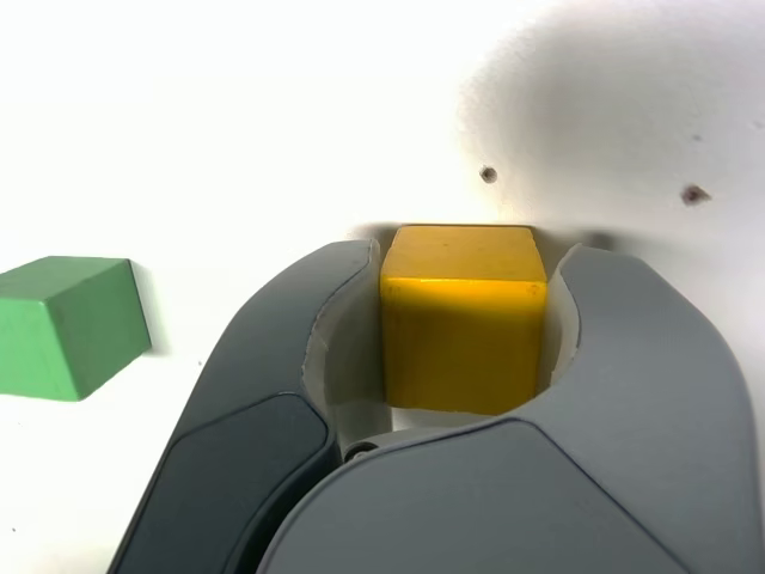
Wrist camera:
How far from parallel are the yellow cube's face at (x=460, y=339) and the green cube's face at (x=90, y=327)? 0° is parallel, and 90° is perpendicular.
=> 88 degrees.
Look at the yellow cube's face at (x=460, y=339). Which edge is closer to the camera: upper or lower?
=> Upper.
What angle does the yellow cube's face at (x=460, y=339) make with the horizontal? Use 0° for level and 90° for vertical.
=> 2 degrees.
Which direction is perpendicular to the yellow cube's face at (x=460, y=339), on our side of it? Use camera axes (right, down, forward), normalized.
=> (-0.20, 0.36, -0.91)
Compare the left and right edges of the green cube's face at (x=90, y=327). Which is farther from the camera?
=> Right.
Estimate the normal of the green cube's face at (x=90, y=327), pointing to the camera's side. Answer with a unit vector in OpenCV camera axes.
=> (0.97, 0.05, -0.24)
